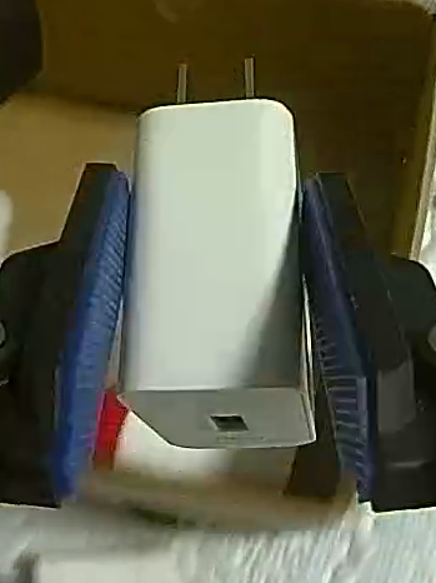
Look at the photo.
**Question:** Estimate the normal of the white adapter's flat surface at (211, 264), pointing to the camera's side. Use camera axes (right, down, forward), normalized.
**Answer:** [0.09, -0.30, -0.95]

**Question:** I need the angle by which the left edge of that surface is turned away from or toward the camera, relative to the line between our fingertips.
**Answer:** 5° toward

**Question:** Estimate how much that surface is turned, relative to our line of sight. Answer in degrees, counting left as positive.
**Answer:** -5

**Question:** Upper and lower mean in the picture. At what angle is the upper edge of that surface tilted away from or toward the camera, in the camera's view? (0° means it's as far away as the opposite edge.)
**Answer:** 19° away

